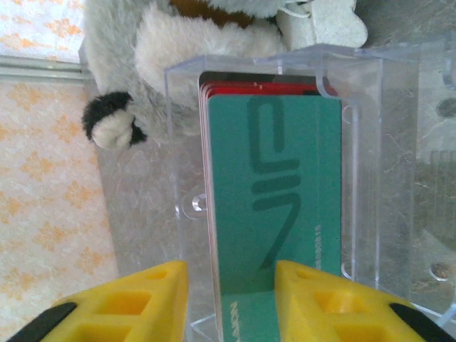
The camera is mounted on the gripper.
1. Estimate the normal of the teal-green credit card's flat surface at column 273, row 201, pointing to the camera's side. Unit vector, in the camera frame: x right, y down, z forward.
(0.36, 0.12, -0.92)
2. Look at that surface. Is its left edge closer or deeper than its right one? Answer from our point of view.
closer
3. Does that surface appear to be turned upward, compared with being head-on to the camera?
no
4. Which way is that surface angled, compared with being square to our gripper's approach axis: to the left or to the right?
right
